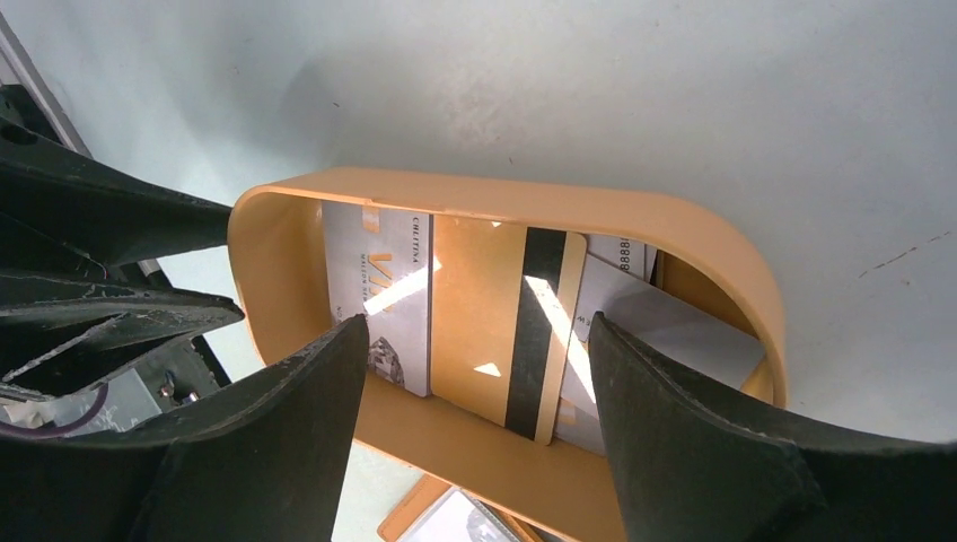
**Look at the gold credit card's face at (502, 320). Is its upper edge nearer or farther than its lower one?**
nearer

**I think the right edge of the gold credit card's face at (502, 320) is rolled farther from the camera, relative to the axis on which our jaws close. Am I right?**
nope

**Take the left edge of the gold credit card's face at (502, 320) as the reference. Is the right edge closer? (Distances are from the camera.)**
yep

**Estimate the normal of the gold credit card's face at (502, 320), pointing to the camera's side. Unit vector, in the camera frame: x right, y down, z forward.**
[-0.52, 0.36, -0.77]

